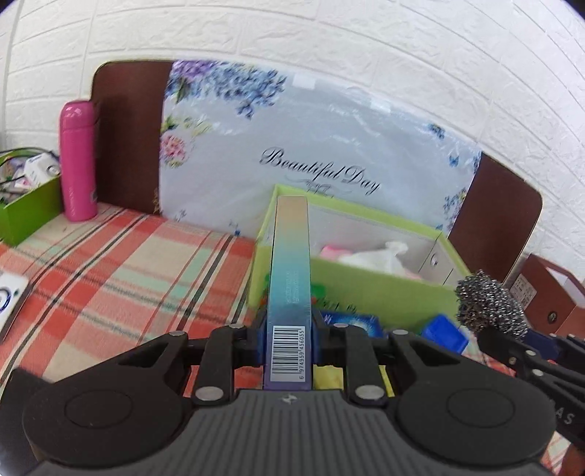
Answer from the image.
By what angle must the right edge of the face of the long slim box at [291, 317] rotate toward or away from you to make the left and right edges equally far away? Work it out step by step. Normal (right, down, forward): [0.03, -0.77, -0.63]
Result: turn it toward me by 2°
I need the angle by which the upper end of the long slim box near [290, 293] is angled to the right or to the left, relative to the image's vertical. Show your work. Ends: upper [291, 195]; lower [289, 390]
Result: to the right by 1°
